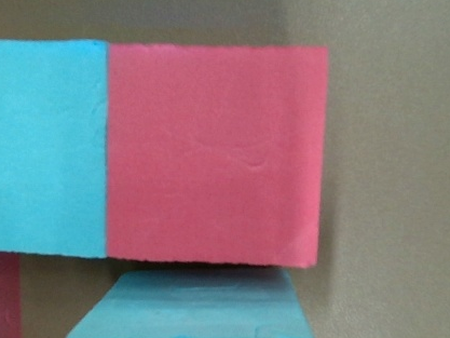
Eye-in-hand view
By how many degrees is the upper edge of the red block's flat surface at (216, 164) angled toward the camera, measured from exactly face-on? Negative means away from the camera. -1
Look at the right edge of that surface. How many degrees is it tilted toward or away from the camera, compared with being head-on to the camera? 6° toward.
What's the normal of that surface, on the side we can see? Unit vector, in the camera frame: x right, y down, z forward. [-0.08, -0.01, -1.00]
